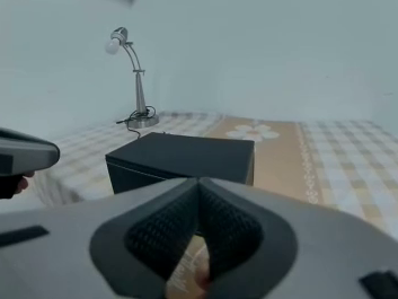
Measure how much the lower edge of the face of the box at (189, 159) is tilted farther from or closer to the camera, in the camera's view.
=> closer by 62 degrees
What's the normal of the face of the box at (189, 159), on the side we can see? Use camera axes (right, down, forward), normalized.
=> [-0.06, -0.91, -0.42]
